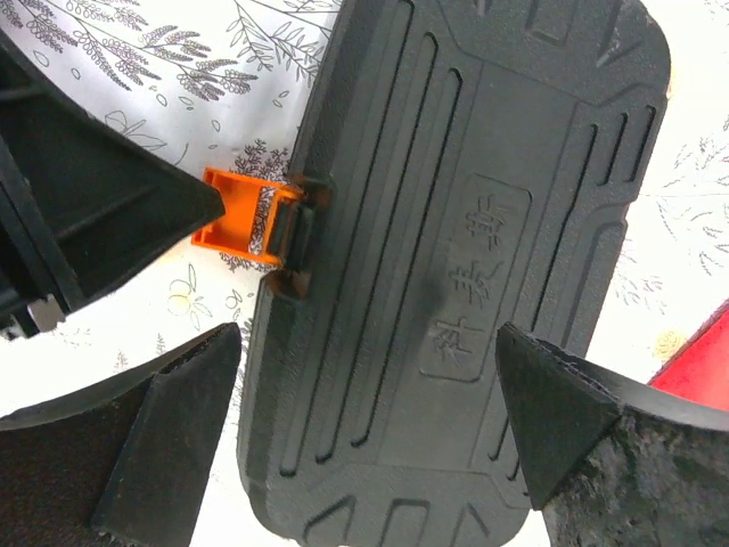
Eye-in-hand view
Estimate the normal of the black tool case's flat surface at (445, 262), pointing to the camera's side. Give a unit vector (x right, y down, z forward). [0.25, 0.15, -0.96]
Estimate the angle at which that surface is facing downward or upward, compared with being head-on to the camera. downward by 8°
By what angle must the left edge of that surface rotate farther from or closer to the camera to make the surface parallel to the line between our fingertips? turn it farther from the camera by 15°
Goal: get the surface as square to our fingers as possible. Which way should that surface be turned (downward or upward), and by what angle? turn it downward by 40°
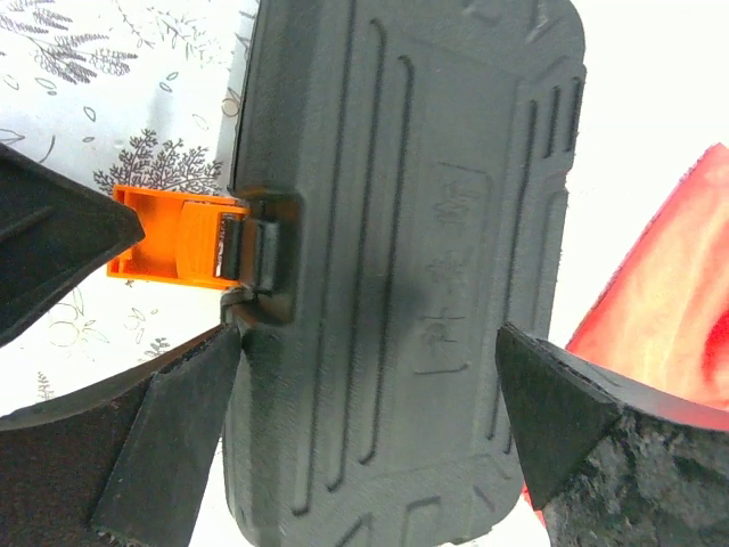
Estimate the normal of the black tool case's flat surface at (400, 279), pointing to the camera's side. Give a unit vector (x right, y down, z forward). [0.45, 0.12, -0.88]
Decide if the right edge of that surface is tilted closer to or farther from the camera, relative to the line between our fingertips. farther from the camera
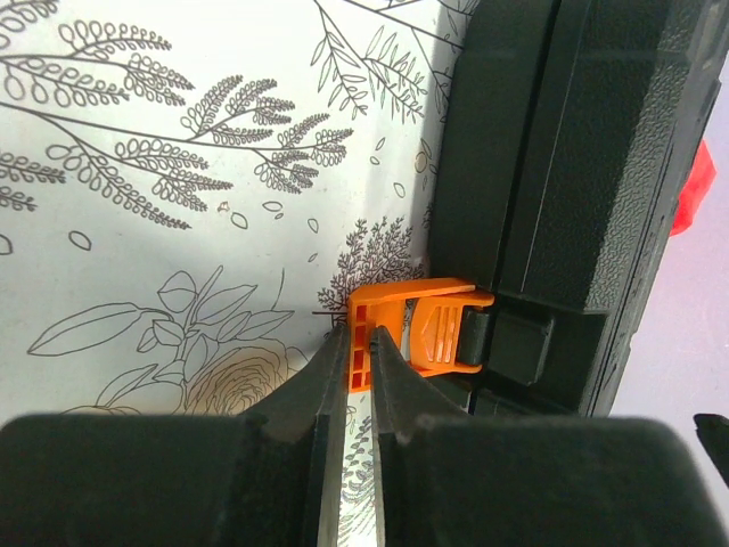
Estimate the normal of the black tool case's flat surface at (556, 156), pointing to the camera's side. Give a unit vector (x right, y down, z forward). [-0.68, 0.13, -0.72]
